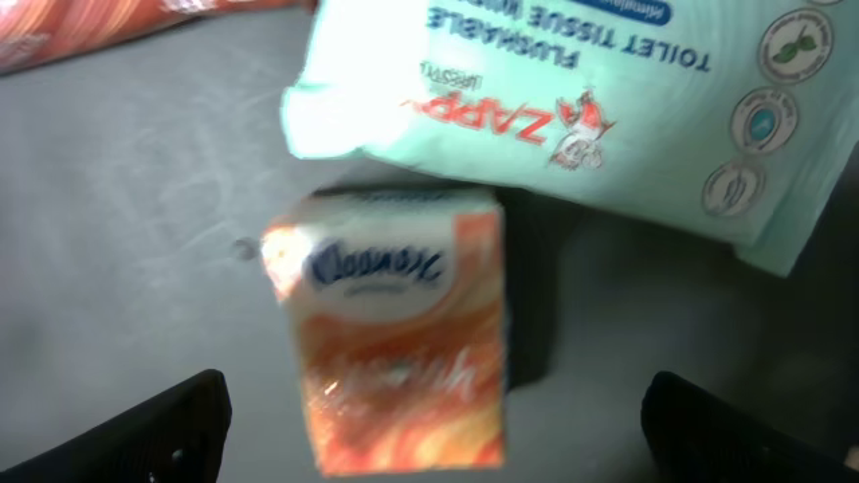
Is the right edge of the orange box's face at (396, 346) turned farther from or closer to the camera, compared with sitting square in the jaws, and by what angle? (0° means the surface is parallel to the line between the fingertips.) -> 1° farther from the camera.
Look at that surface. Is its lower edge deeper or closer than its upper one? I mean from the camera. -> Deeper.
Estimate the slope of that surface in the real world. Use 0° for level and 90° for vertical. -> 4°.
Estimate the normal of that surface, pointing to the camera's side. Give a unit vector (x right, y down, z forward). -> x=0.01, y=0.24, z=-0.97
